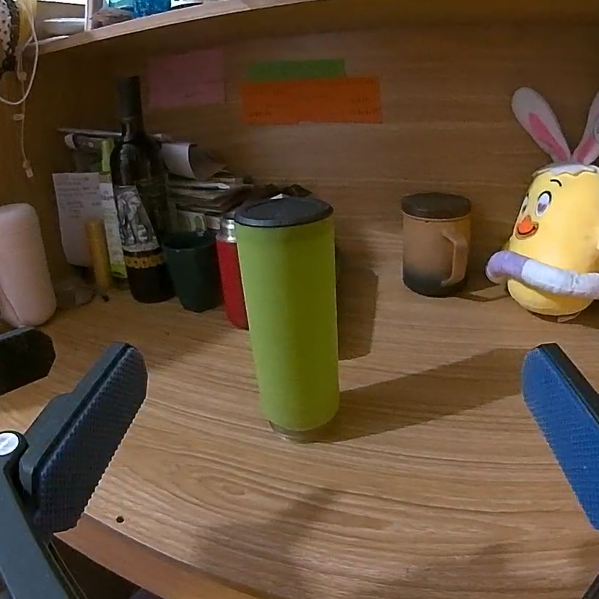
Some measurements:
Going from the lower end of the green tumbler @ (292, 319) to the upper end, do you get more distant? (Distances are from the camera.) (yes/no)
no
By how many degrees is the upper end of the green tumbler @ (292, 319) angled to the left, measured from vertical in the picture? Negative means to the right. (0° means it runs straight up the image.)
4
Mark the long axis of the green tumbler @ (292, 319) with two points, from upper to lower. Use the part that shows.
(286, 197) and (301, 441)
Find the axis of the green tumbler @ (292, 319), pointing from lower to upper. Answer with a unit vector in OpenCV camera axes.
[-0.04, -0.89, -0.45]
